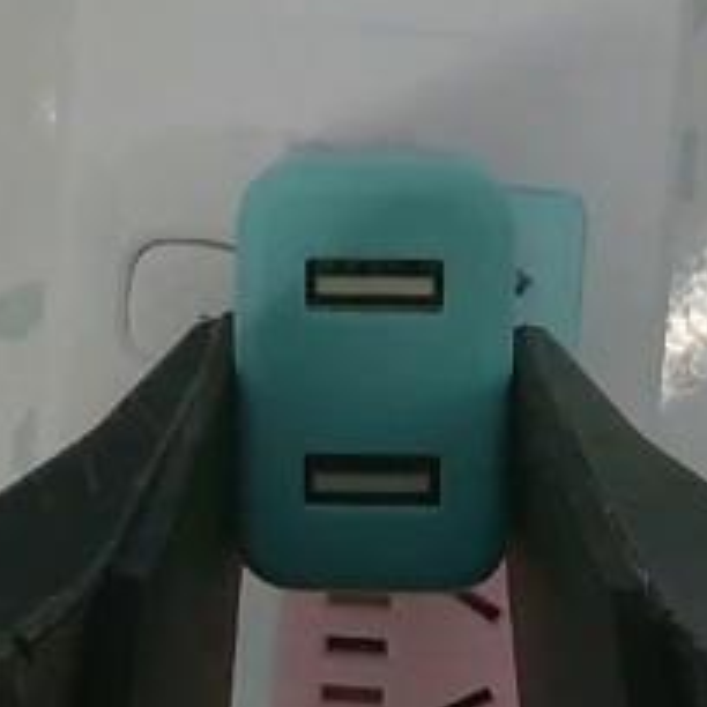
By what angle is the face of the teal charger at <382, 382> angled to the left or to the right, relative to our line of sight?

To the left by 2°

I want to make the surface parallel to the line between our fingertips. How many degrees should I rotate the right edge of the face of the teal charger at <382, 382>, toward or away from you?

Turn it away from me by 1°

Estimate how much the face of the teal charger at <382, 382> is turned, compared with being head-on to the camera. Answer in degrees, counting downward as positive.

2

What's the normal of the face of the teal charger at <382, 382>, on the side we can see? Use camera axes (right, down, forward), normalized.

(-0.05, 0.01, -1.00)

